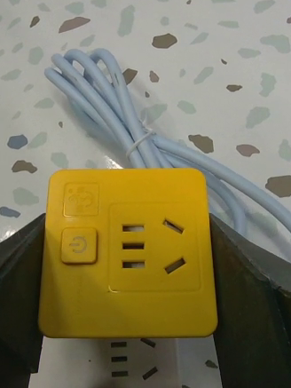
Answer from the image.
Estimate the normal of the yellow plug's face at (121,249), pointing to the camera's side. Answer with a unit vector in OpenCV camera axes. [-0.02, -0.26, -0.97]
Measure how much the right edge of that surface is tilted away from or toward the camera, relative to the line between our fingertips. Toward by 3 degrees
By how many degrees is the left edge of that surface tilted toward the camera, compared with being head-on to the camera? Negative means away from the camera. -5
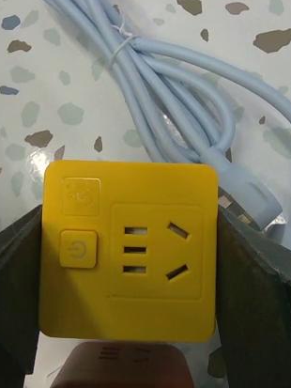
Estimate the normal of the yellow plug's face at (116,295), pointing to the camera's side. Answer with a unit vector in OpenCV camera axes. [0.02, -0.06, -1.00]
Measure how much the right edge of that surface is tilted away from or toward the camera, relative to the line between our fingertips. Toward by 1 degree
